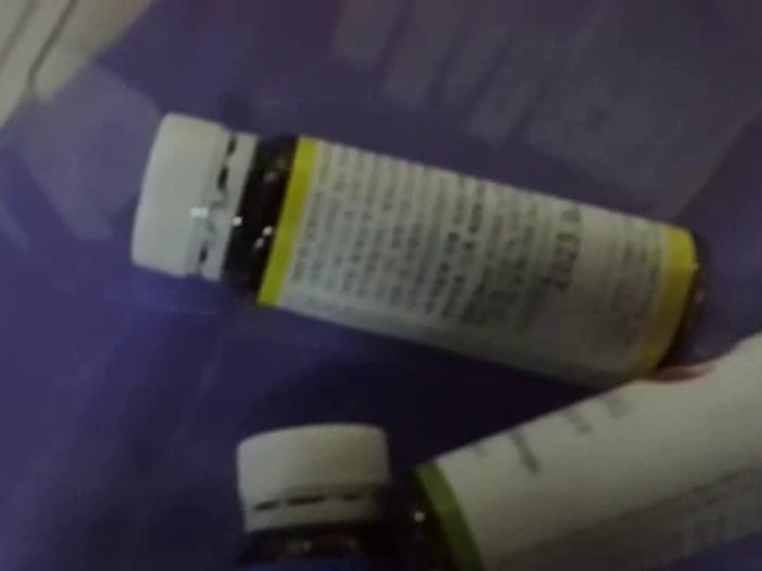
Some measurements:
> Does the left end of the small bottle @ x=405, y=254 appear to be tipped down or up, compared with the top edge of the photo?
Up.
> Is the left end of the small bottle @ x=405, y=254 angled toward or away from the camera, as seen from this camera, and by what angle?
Toward by 10°.
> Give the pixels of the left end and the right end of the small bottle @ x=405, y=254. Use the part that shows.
x=141, y=185 and x=692, y=328
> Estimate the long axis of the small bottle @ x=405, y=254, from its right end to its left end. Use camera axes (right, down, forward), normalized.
[-0.95, -0.27, -0.16]
